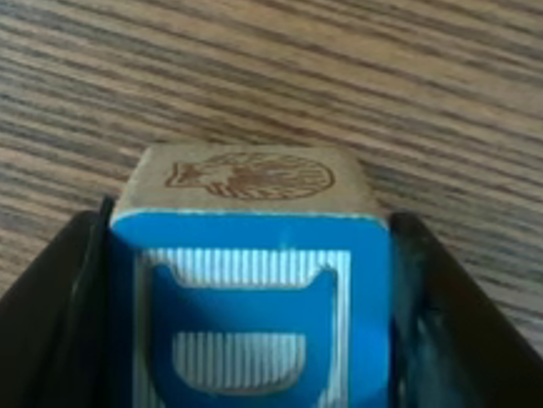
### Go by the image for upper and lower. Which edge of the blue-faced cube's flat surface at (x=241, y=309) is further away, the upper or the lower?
Lower.

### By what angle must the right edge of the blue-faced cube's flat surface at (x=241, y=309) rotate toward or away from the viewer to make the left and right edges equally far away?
Turn it away from the viewer by 4°.

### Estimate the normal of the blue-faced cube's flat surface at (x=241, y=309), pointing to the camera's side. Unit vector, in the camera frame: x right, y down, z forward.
[-0.02, 0.33, -0.94]

